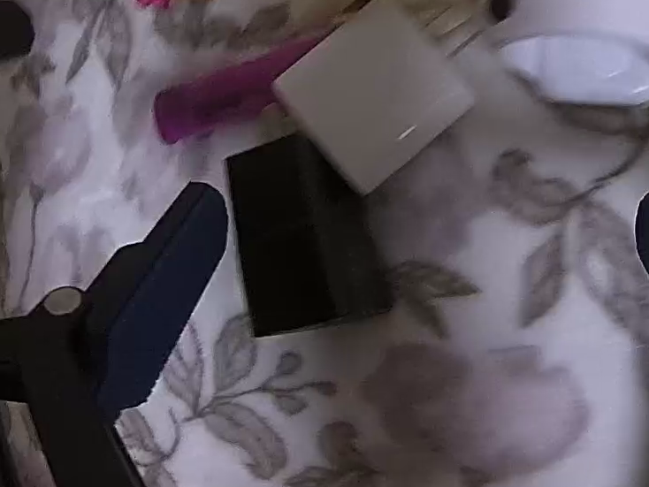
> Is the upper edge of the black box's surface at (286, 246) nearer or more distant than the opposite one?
more distant
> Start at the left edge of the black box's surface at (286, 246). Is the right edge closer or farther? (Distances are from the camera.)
closer
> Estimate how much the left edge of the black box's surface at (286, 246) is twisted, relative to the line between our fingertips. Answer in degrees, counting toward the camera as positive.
-11
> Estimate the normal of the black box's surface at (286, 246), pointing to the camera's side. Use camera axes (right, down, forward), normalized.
(-0.35, -0.14, -0.93)
